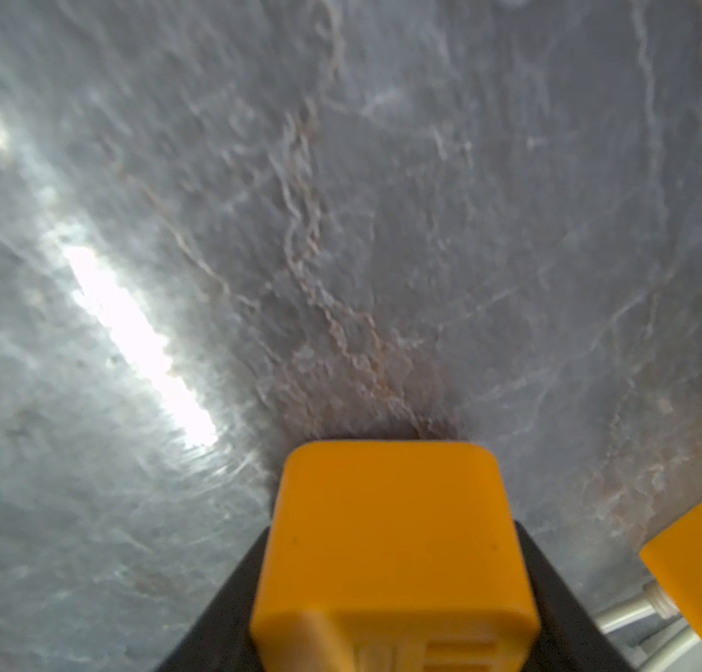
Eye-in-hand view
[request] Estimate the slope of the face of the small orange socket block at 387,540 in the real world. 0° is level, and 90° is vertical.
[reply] 83 deg.
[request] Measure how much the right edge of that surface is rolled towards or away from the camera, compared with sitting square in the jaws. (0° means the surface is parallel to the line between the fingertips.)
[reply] 2 deg away.
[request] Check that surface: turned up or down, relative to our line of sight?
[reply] Up.
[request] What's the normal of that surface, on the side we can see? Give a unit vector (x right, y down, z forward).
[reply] x=-0.01, y=-0.76, z=-0.65
